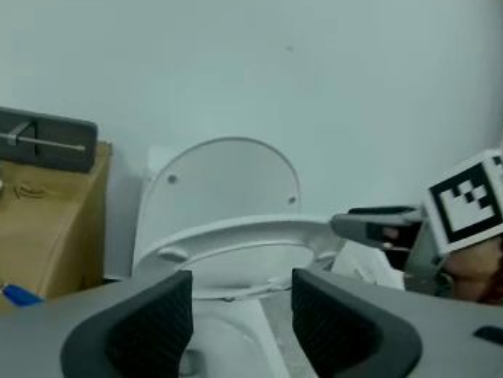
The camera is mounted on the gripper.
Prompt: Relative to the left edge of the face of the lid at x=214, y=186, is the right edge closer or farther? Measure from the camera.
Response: Farther.

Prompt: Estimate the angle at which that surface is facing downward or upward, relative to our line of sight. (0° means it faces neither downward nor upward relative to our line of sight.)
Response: Down by 26 degrees.

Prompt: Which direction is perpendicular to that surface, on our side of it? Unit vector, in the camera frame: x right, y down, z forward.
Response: [0.37, 0.43, -0.82]

